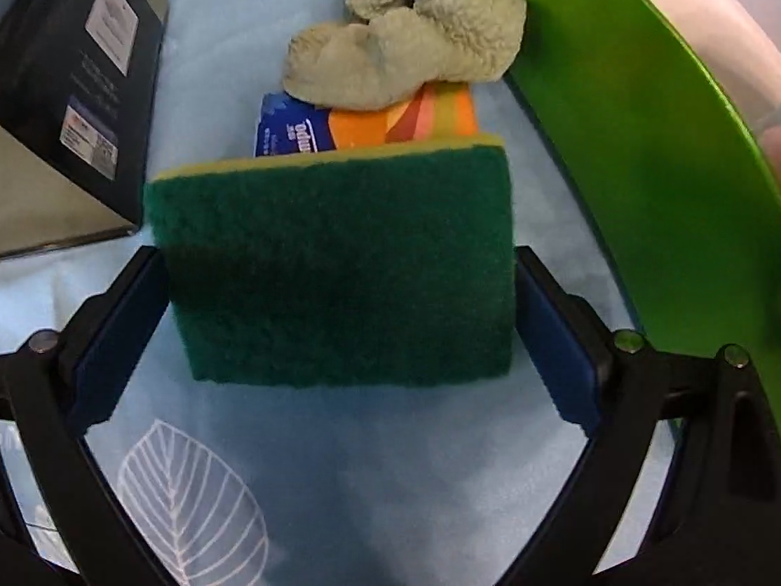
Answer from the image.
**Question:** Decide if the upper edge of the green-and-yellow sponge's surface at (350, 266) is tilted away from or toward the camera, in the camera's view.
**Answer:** Toward.

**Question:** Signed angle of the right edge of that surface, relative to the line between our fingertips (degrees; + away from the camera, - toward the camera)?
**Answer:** -10

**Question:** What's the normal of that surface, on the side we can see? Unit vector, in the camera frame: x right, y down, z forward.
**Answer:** x=-0.06, y=0.44, z=-0.90

